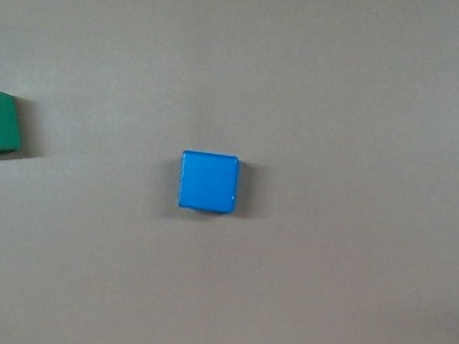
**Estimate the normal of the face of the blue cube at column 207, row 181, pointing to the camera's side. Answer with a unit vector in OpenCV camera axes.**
x=-0.06, y=0.00, z=-1.00

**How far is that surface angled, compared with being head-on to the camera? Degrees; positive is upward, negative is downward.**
-1

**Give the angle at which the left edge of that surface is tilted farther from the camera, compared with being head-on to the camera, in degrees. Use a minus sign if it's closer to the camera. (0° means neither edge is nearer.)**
6

